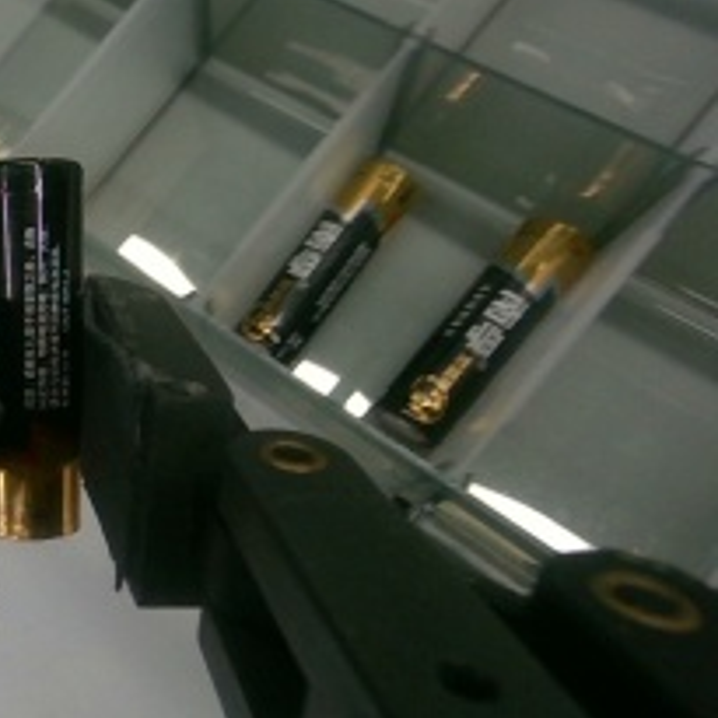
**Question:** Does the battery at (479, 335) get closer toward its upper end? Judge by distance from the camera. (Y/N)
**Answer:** N

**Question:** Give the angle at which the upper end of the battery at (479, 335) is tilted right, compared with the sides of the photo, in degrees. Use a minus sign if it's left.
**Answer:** 39

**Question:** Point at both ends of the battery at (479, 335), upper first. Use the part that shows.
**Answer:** (569, 224) and (398, 434)

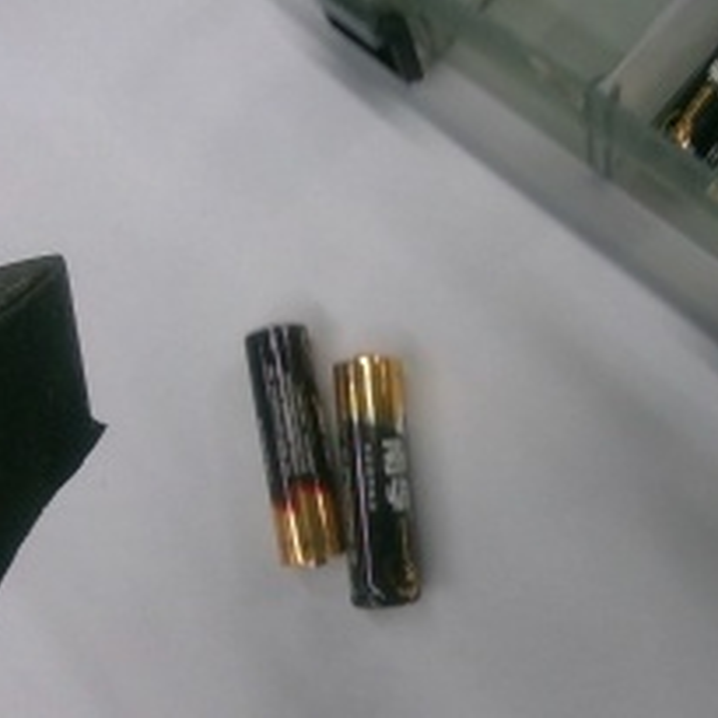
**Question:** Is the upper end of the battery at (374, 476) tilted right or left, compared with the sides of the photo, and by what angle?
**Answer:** 5° left

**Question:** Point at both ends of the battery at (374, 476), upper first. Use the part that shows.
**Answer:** (363, 355) and (386, 606)

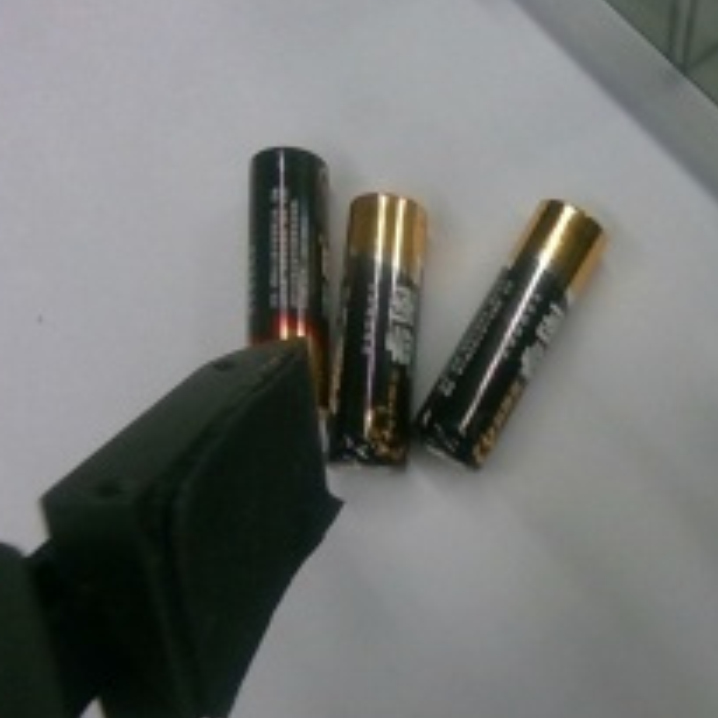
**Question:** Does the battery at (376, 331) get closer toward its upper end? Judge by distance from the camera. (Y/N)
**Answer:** N

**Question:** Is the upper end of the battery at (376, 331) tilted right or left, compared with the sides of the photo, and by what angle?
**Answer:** 6° right

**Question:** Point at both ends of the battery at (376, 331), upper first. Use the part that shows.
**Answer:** (391, 195) and (362, 466)

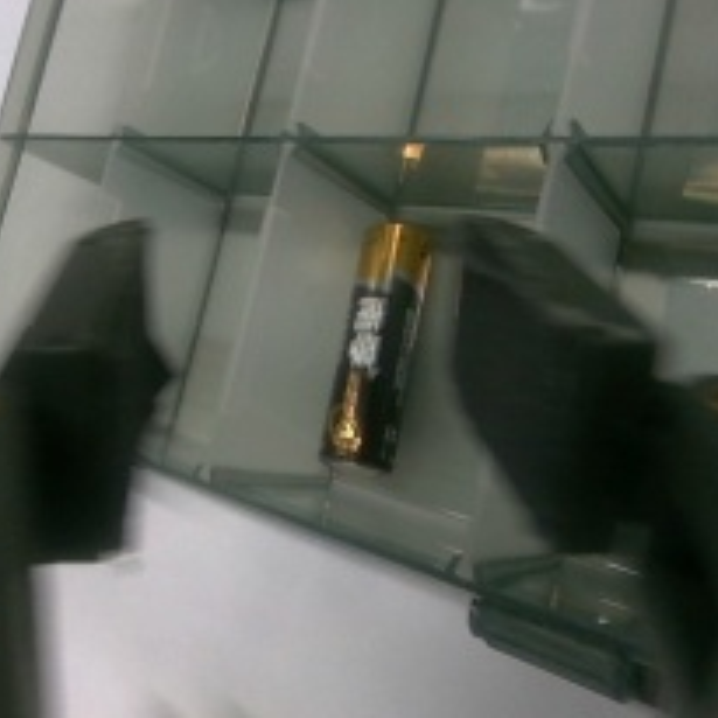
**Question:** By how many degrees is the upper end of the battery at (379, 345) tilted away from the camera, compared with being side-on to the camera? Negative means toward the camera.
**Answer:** 5

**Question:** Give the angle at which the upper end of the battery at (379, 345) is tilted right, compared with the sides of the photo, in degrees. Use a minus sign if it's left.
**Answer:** 9

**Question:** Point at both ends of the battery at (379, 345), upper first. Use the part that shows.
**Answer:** (399, 222) and (359, 469)

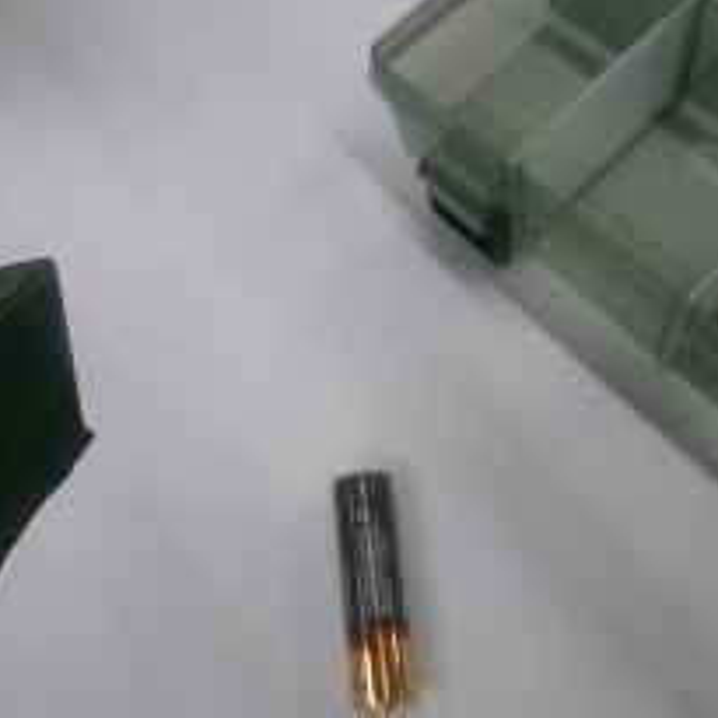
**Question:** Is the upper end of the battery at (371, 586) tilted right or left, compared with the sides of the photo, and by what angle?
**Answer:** 6° left

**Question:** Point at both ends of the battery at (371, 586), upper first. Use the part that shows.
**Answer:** (360, 473) and (384, 710)

